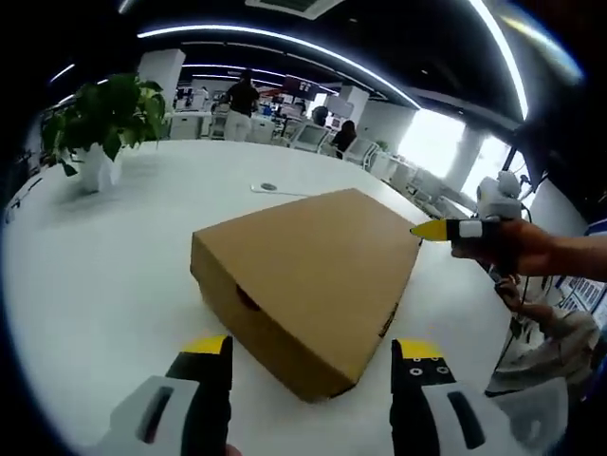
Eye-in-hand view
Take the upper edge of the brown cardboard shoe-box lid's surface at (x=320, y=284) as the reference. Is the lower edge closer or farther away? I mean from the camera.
Closer.
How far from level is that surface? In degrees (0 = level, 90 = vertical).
1°.
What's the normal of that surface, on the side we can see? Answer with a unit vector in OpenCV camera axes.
x=0.27, y=-0.81, z=-0.53
